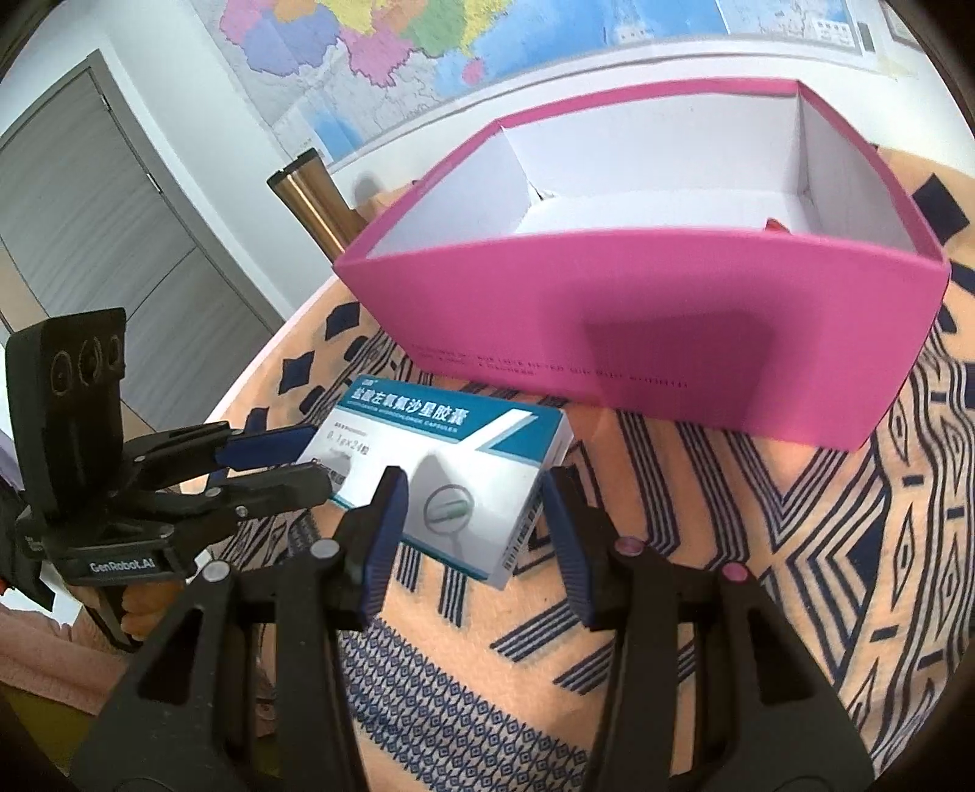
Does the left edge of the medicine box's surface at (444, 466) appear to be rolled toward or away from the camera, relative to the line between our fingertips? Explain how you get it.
Normal (right, down, forward): x=-0.37, y=-0.54, z=-0.75
Line between the fingertips: x=1.00, y=0.00, z=0.04
Result: Away from the camera
